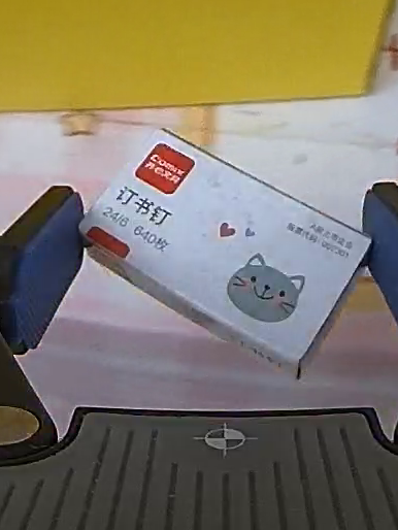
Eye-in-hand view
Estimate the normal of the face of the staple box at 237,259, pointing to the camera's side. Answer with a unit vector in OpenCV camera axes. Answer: [-0.05, -0.39, -0.92]
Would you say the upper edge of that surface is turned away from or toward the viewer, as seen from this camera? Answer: away
